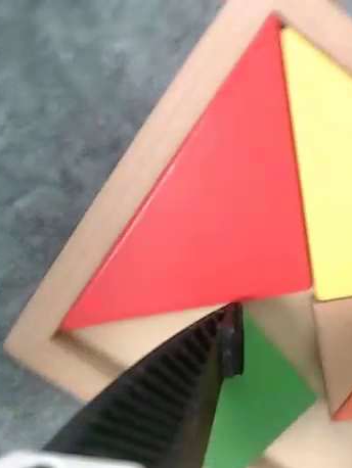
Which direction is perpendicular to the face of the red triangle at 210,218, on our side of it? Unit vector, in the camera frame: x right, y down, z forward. [-0.20, 0.17, -0.97]
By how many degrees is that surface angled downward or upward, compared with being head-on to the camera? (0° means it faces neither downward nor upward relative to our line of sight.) Downward by 8 degrees.
